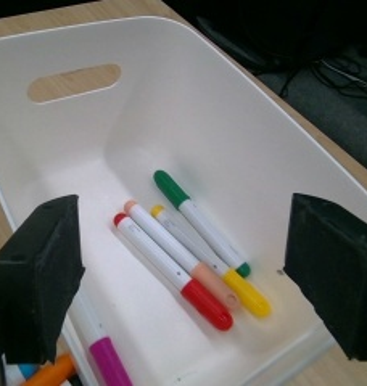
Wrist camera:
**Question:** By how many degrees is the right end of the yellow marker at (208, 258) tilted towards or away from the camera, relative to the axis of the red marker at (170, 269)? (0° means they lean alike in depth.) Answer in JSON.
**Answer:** {"direction": "away", "degrees": 1}

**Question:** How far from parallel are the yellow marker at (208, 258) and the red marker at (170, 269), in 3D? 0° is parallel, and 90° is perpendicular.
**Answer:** 2 deg

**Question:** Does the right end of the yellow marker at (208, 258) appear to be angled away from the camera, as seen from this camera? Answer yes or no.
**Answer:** No

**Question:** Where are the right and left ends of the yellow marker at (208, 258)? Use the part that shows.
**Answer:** (270, 311) and (151, 210)

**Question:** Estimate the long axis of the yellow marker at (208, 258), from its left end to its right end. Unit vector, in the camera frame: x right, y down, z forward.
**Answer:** [0.74, 0.59, -0.34]

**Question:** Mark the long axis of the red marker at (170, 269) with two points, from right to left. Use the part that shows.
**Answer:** (230, 327) and (115, 215)

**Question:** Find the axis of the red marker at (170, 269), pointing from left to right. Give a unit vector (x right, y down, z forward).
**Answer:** [0.72, 0.60, -0.35]

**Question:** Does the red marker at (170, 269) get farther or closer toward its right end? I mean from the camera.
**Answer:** Closer

